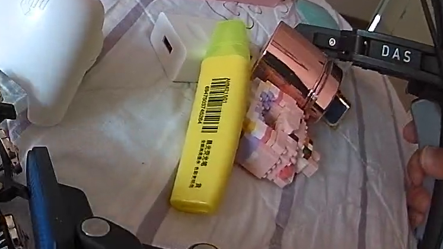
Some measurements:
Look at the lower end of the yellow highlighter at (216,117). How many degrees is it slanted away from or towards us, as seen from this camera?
Towards by 34 degrees
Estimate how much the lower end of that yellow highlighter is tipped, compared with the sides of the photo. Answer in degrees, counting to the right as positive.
-12
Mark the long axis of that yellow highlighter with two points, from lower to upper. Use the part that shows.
(191,213) and (231,19)
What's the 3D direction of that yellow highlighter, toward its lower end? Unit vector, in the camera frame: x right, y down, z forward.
(-0.17, 0.84, -0.51)
